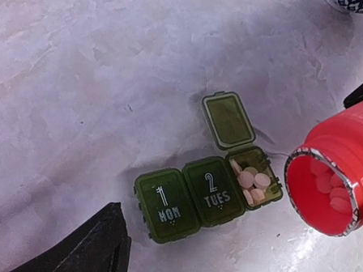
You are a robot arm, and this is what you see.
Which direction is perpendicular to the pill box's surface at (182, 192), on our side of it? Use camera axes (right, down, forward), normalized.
x=0.17, y=-0.47, z=-0.86

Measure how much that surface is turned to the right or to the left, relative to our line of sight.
10 degrees to the right

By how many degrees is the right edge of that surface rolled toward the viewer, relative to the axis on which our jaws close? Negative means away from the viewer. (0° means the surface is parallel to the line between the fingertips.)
-21

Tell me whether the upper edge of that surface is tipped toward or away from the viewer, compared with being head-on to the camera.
away from the viewer

